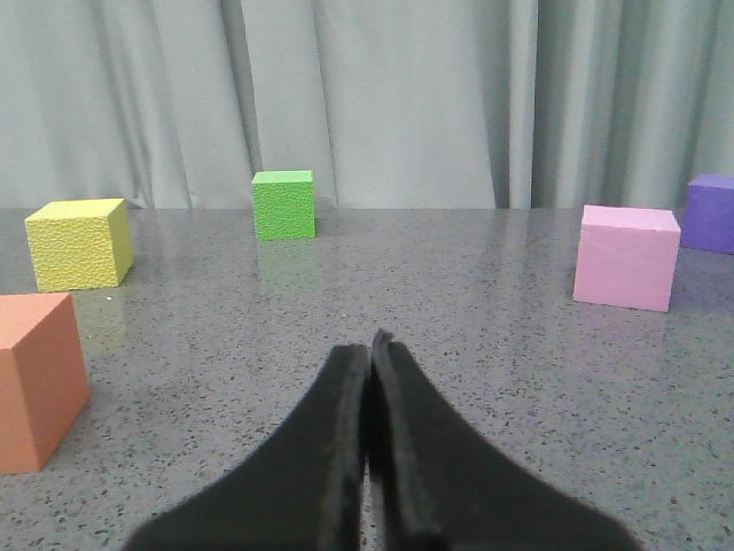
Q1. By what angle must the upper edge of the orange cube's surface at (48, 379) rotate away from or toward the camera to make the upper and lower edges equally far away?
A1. Turn it 1 degree toward the camera

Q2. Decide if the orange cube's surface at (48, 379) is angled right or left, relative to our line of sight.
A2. Right

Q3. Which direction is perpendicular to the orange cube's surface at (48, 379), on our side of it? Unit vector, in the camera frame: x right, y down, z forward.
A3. [1.00, -0.05, 0.06]

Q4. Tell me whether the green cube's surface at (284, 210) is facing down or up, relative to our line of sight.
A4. Down

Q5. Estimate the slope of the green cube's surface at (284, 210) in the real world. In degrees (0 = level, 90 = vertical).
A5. 88 degrees

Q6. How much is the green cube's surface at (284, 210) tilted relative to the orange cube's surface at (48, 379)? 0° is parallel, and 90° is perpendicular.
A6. 88 degrees

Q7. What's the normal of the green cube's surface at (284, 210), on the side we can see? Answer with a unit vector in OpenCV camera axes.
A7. [0.11, 0.38, -0.92]

